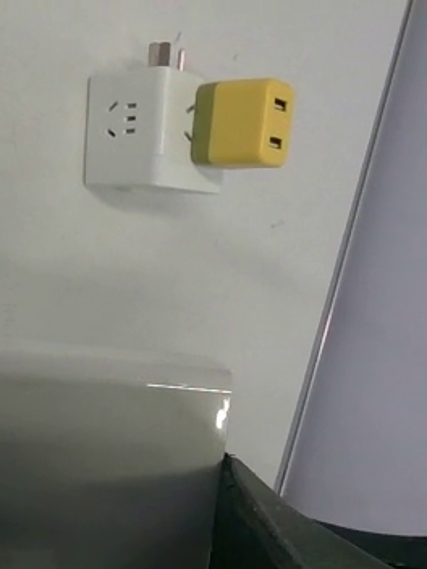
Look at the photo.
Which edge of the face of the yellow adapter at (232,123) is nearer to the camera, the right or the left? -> The right edge.
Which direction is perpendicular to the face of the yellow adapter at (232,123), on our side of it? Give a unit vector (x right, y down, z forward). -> [-0.56, 0.02, -0.82]
